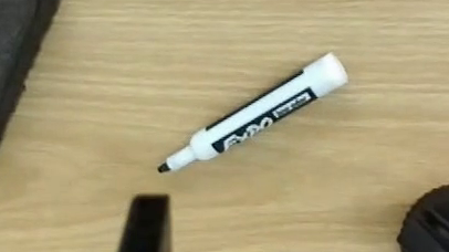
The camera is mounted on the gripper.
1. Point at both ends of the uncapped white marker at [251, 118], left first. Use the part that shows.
[160, 172] and [342, 65]
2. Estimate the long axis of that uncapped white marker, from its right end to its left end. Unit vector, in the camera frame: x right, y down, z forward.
[-0.82, 0.48, 0.31]
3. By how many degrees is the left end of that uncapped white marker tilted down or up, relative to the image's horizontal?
down by 30°
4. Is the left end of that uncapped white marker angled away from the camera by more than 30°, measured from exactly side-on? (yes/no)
no
